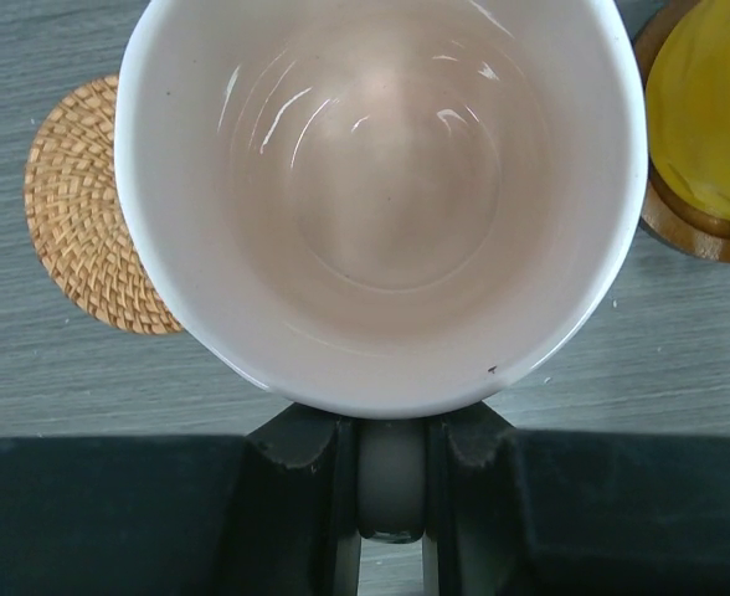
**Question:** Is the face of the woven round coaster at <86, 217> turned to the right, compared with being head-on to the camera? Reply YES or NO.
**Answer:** NO

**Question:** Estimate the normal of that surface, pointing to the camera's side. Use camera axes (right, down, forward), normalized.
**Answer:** x=-0.14, y=0.17, z=-0.98

